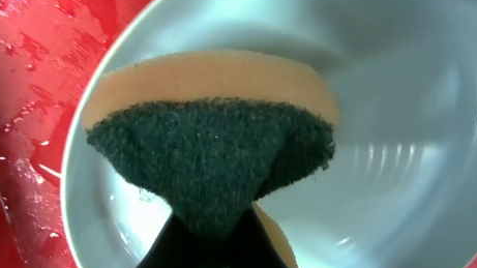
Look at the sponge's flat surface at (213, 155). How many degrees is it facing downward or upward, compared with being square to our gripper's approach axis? 19° upward
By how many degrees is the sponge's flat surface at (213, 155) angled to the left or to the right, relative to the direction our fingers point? 1° to the right
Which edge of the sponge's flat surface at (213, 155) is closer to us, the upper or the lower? The upper edge
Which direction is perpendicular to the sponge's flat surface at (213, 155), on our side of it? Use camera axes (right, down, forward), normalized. x=0.09, y=0.25, z=-0.96
